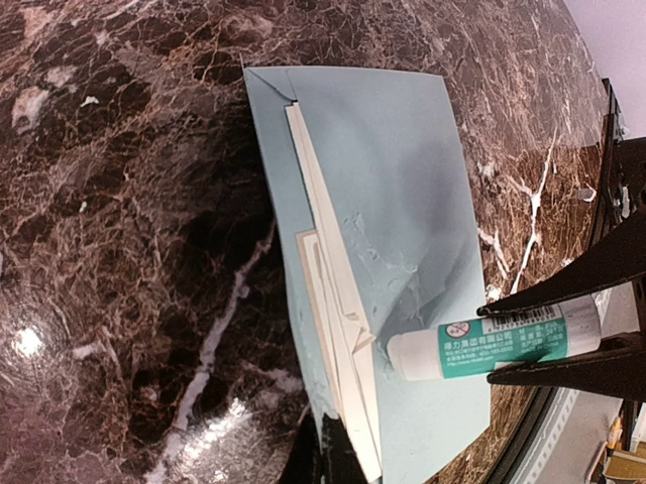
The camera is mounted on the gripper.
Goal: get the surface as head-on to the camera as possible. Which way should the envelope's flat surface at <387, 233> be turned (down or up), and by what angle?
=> Turn it 3° down
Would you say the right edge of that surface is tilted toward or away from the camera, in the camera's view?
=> Away
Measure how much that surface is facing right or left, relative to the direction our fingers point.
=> 32° right
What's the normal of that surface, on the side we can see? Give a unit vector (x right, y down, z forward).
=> x=0.50, y=-0.03, z=-0.86
